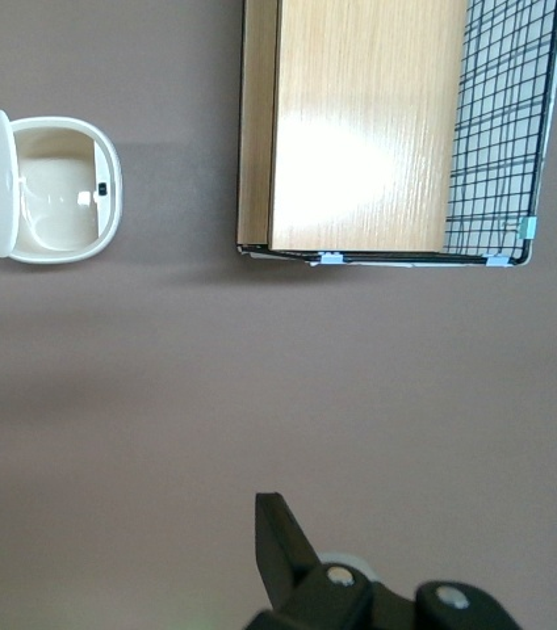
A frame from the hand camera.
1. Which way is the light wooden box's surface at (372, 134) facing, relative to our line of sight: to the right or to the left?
Right.
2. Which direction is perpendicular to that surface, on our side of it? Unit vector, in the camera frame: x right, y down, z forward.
x=0.29, y=0.15, z=-0.95
